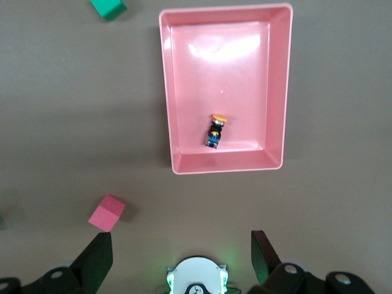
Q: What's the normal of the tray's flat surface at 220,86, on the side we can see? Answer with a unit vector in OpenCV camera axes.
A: x=0.00, y=0.33, z=-0.94
